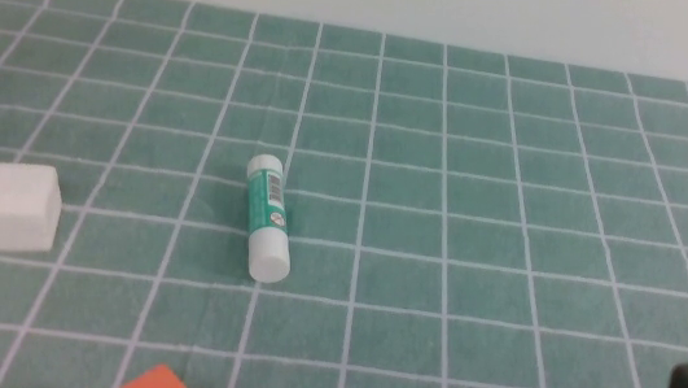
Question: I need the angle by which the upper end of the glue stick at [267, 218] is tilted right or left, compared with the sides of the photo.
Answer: 2° left

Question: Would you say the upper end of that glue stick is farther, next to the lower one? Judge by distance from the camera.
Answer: yes

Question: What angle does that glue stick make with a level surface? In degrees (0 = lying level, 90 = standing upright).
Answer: 0°

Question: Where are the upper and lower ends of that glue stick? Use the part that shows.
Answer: [264, 154] and [269, 282]

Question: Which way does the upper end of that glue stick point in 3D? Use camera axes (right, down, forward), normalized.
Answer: [-0.10, -0.65, 0.75]

